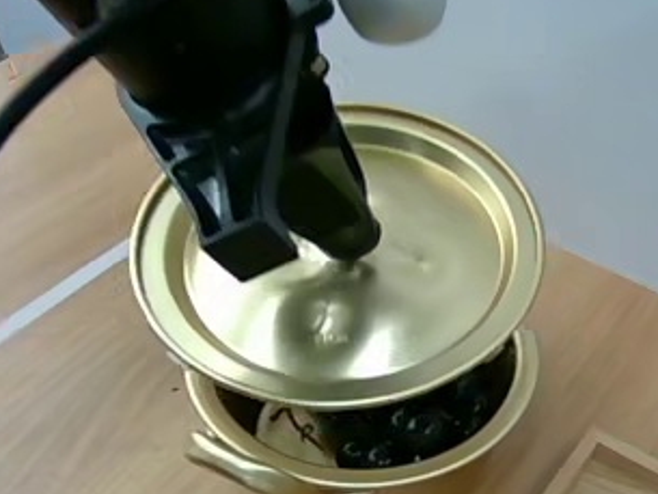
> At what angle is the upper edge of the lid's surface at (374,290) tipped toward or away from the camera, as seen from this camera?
away by 40°
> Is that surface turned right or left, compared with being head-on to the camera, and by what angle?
left by 3°
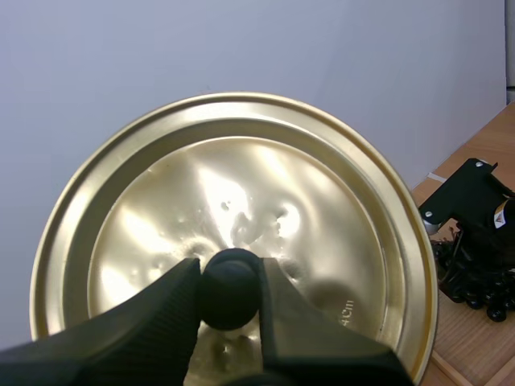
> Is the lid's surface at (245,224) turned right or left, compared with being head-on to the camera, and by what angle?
left by 6°
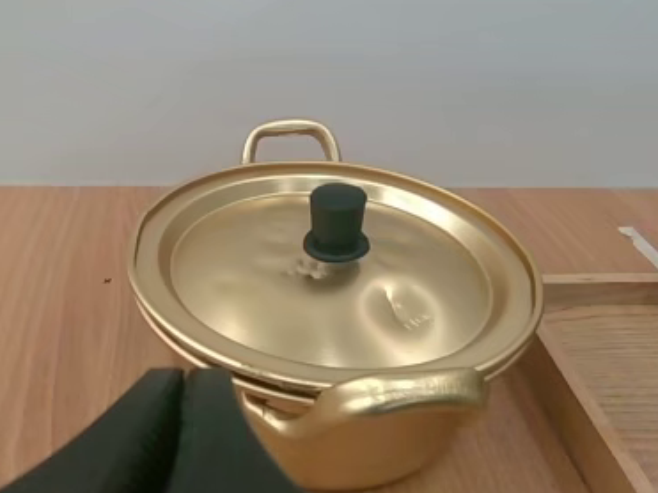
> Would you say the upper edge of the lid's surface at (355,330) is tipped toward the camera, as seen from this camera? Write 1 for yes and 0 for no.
0
